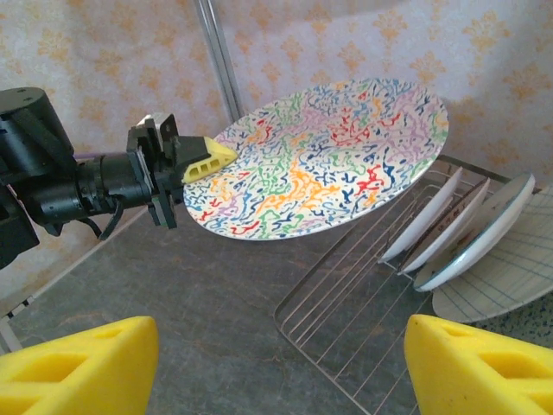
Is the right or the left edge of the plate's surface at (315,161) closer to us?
right
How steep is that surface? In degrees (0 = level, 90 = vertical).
12°
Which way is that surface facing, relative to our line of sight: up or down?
up
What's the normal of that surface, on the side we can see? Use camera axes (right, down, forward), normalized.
x=-0.34, y=-0.73, z=-0.60
